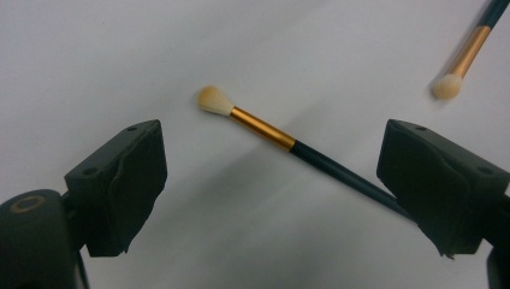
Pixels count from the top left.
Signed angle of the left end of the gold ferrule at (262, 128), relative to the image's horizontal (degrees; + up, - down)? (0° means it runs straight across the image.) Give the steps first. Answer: Ends: left (231, 111); right (292, 145)
Result: 29
